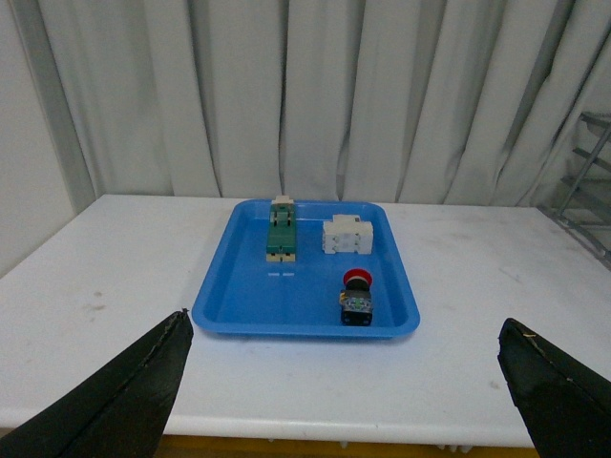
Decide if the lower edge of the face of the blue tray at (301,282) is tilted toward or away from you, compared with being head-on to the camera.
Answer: toward
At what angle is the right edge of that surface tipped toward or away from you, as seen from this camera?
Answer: 0°
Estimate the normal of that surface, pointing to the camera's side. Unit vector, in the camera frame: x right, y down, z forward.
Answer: (0.01, -0.86, -0.51)
